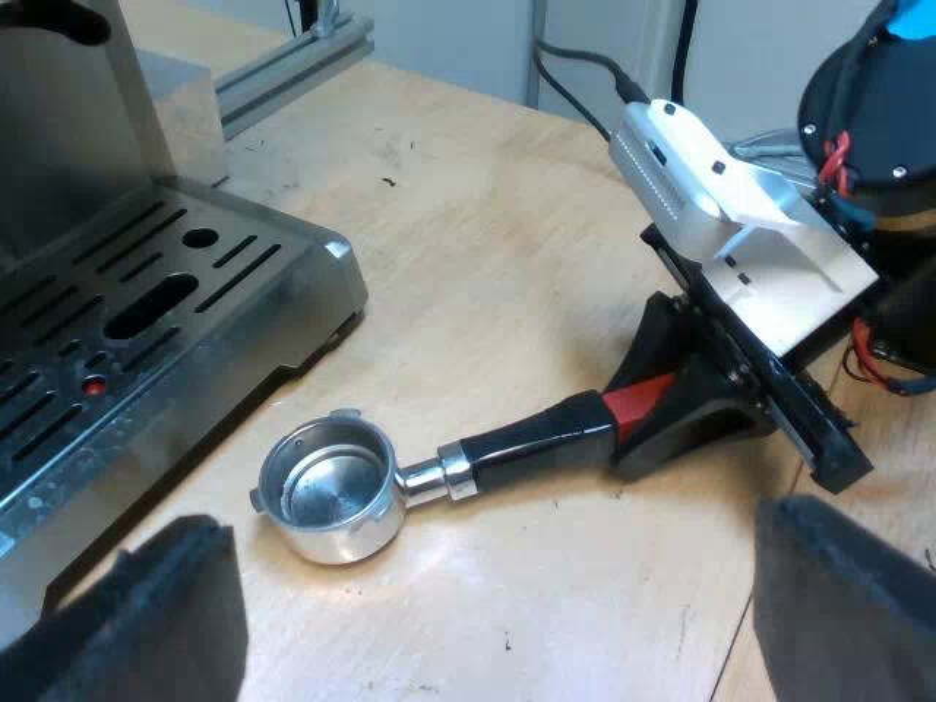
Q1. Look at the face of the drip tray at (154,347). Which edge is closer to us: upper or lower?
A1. lower

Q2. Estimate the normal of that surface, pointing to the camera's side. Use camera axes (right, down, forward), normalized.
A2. x=0.05, y=-0.76, z=-0.65

